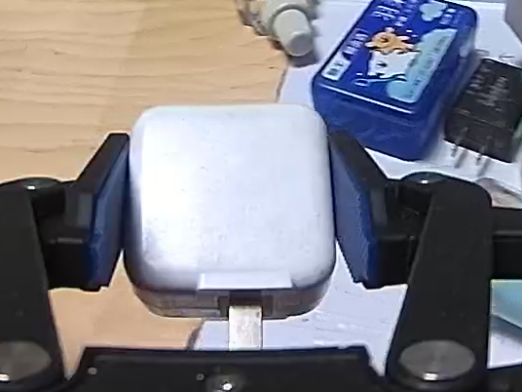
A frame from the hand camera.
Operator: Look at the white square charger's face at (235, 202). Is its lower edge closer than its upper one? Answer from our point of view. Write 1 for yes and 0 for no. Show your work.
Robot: Normal (right, down, forward): x=0.02, y=-0.45, z=-0.89
Result: 1
